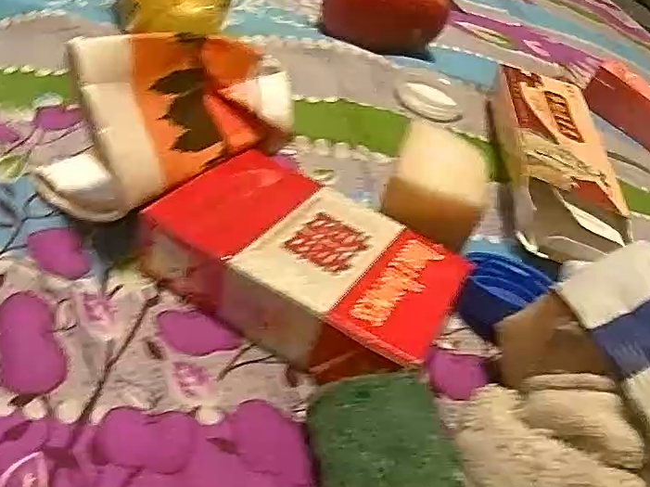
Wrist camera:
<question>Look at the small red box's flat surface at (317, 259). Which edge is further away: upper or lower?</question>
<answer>the upper edge</answer>
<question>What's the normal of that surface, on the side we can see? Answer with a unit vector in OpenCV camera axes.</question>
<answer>x=0.24, y=-0.74, z=-0.63</answer>
